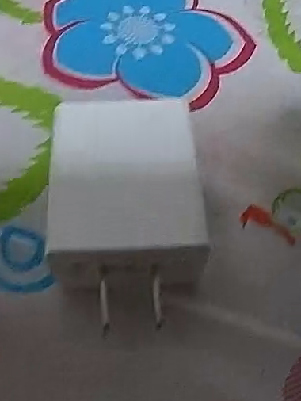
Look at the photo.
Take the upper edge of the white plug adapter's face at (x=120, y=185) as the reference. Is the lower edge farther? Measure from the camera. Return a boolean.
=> false
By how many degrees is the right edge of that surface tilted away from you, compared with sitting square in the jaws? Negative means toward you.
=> -1
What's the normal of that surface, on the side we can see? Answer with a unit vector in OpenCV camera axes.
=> [0.01, -0.48, -0.87]
